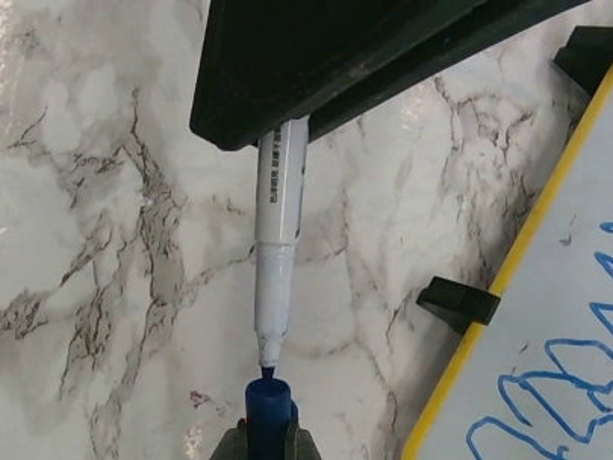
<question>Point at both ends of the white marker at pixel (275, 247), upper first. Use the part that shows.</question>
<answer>(283, 116) and (268, 368)</answer>
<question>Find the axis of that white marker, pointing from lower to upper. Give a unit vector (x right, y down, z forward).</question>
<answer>x=0.08, y=-0.98, z=-0.20</answer>
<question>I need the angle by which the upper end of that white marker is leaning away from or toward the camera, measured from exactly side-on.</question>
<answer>14° toward</answer>
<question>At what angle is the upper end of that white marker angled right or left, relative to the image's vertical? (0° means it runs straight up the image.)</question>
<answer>3° right</answer>
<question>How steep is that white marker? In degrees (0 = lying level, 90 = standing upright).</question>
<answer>24°</answer>
